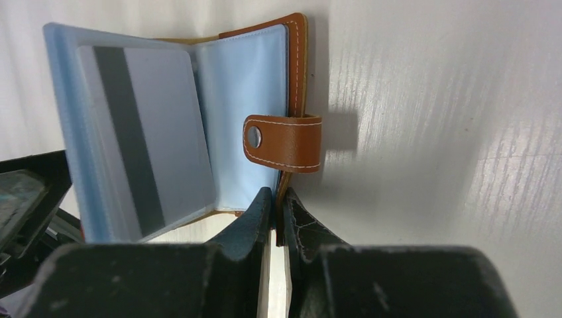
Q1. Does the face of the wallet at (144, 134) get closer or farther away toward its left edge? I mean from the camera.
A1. closer

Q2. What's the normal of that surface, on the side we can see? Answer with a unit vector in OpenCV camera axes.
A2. x=0.84, y=0.02, z=-0.55

